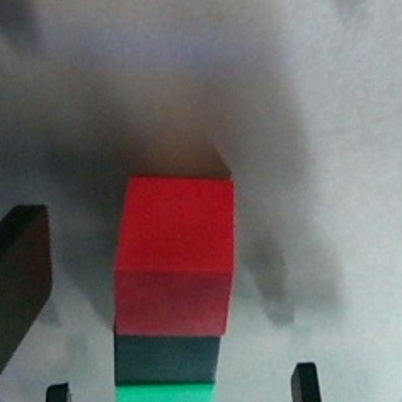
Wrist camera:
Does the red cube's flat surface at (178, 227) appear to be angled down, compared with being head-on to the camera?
No
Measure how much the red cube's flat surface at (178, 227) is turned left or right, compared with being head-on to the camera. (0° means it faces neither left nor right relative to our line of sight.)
3 degrees right
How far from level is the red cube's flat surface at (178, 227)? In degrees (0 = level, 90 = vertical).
84 degrees
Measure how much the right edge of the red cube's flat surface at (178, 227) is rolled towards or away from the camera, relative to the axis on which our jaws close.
9 degrees away from the camera
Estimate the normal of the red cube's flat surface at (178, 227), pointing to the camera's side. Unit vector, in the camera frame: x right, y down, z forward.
x=0.06, y=-0.71, z=-0.70
